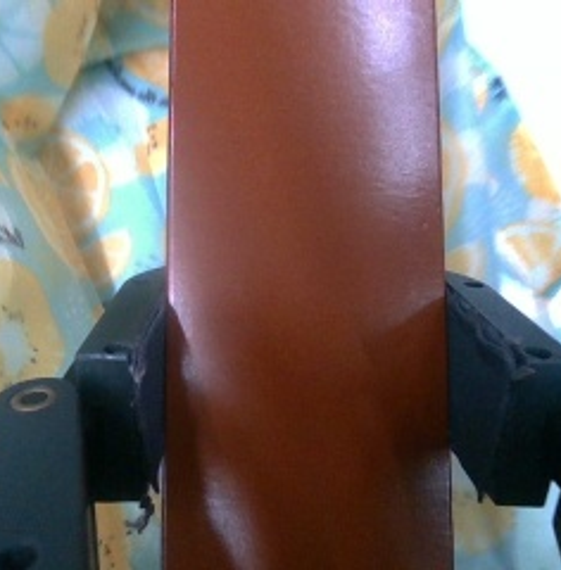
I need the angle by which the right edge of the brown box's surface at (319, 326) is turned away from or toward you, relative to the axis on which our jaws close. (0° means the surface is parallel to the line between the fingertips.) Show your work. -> Normal (right, down, forward): x=0.04, y=-0.14, z=-0.99
Line between the fingertips: x=1.00, y=0.01, z=0.07
Result: 2° toward
